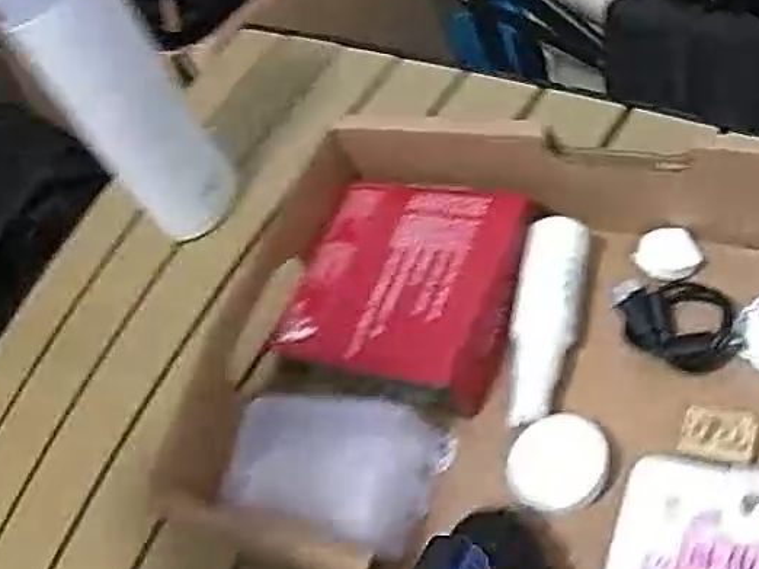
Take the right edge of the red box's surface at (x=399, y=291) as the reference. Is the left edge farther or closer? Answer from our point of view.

Farther.

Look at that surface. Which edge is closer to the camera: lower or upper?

The lower edge.

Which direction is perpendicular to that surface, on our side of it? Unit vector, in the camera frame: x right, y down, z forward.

(-0.40, -0.54, -0.74)

